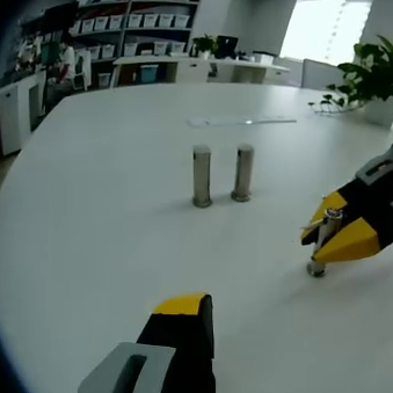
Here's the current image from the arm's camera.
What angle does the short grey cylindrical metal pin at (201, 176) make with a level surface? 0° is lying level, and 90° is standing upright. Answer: 89 deg.
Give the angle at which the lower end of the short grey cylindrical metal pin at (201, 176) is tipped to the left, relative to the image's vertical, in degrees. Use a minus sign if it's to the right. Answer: 1
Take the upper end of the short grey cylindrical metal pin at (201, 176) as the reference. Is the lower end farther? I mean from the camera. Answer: Yes.
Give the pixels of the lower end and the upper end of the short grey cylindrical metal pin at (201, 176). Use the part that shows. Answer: (201, 207) and (203, 145)
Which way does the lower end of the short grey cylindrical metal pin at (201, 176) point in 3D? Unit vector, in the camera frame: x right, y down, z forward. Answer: [0.02, 0.85, 0.53]
